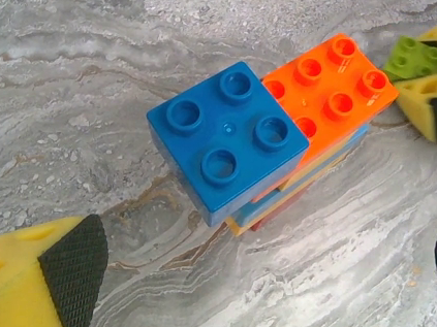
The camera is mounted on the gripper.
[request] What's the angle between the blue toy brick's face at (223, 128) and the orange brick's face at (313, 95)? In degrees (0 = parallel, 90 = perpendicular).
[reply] 1°
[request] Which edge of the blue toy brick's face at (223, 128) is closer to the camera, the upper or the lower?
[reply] the lower edge
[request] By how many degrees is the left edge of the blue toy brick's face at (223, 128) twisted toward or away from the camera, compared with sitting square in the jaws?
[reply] toward the camera by 10°
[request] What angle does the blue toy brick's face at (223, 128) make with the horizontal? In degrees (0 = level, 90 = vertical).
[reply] 2°
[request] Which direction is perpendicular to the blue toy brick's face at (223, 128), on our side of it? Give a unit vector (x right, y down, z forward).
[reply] [0.06, -0.31, -0.95]
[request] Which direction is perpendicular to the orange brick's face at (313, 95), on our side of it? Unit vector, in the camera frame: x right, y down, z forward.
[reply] [0.08, -0.29, -0.95]
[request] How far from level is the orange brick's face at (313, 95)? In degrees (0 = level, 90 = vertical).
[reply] 3°
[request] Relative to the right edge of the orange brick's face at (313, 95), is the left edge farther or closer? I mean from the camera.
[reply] closer
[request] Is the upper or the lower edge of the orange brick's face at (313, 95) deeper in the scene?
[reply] the upper edge
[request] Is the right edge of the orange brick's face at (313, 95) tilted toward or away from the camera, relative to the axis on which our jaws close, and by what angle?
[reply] away from the camera by 11°
